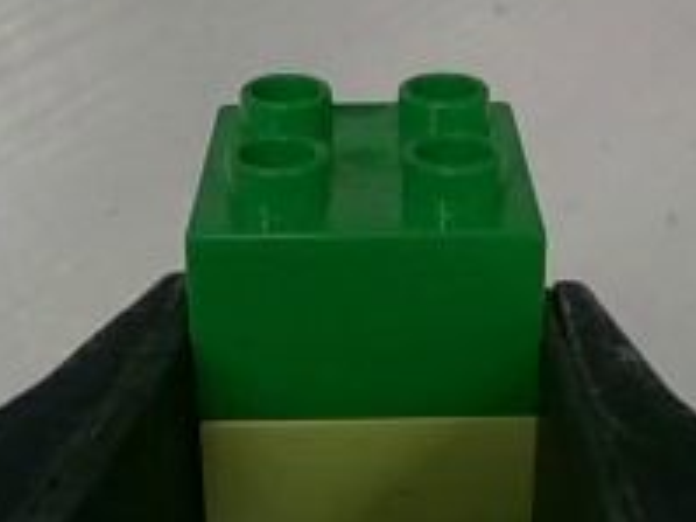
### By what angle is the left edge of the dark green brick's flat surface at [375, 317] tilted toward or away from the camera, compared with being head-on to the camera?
1 degree toward

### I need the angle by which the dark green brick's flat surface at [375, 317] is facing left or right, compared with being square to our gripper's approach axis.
3 degrees right

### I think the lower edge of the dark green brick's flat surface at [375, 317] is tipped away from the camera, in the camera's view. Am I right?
yes

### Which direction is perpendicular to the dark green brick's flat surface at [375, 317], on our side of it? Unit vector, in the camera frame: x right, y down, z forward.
x=0.00, y=0.48, z=-0.88

